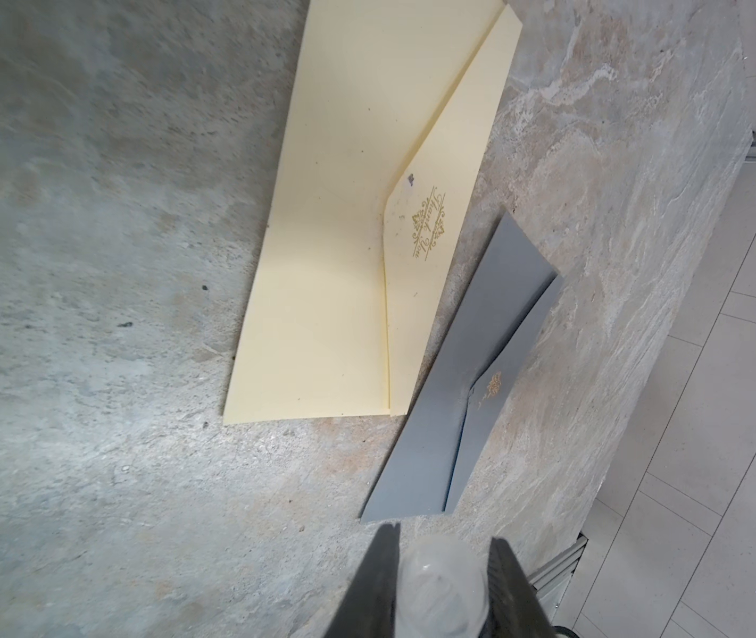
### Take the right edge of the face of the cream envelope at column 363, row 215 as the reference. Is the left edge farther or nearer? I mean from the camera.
Nearer

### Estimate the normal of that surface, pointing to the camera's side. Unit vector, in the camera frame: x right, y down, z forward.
x=0.52, y=0.31, z=-0.80

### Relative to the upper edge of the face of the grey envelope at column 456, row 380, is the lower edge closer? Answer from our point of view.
No

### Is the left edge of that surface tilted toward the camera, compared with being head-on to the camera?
Yes

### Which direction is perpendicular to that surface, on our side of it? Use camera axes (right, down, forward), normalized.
x=0.53, y=0.31, z=-0.79

